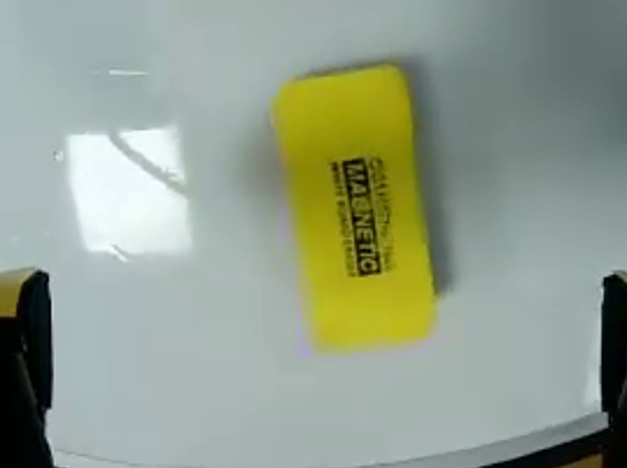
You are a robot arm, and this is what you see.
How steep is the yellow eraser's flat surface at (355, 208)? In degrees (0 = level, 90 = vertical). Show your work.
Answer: Normal (right, down, forward): [-0.04, 0.27, -0.96]
Up: [-0.03, 0.28, -0.96]
Result: 1 deg.
